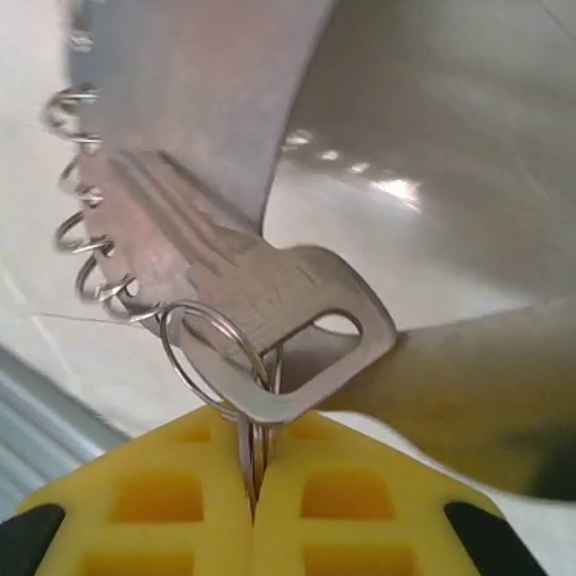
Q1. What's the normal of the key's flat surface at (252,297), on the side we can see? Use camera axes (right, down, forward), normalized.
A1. x=-0.03, y=-0.48, z=-0.88

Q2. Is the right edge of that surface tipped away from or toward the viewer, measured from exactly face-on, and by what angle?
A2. 5° toward

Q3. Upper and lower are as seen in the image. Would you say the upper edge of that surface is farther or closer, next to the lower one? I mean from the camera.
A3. farther

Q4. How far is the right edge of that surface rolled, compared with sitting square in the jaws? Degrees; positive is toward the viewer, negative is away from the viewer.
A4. 5

